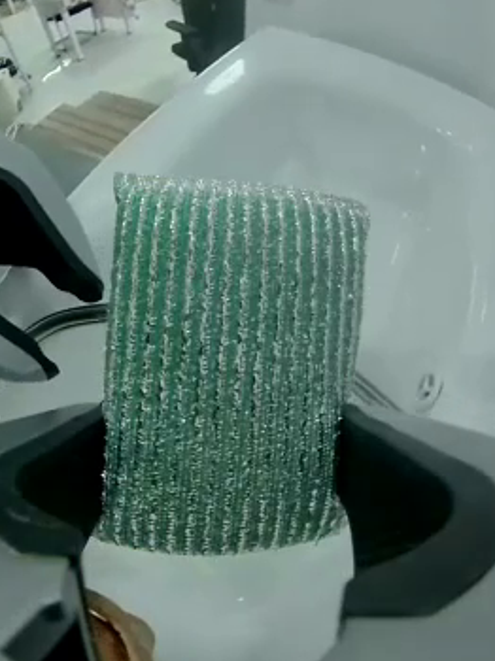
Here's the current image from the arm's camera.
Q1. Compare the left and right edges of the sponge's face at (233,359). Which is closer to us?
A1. The left edge

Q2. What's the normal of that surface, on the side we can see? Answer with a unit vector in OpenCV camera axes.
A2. x=0.19, y=0.07, z=-0.98

